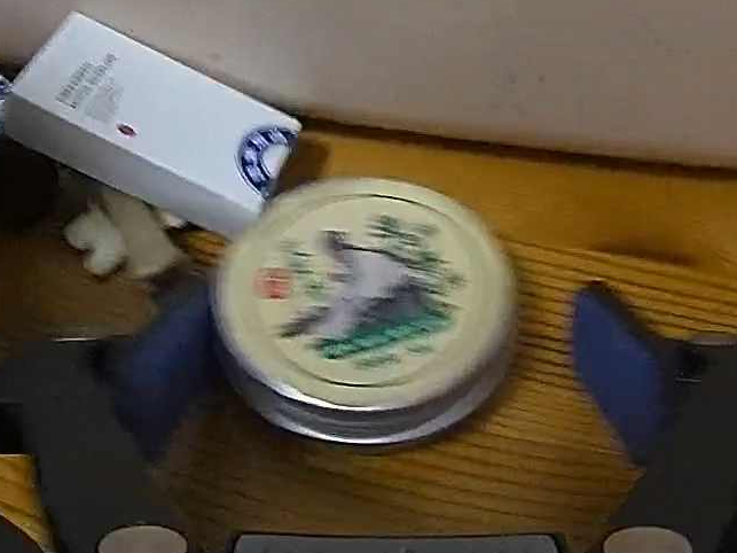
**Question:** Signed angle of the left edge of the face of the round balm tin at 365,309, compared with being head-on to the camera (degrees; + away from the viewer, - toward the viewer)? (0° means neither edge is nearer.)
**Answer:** 1

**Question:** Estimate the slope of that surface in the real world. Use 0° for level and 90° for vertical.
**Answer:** 4°.

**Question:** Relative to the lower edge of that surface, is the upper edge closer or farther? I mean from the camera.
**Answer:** Farther.

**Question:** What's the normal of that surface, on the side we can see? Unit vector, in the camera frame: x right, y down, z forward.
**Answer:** [-0.01, -0.56, -0.83]

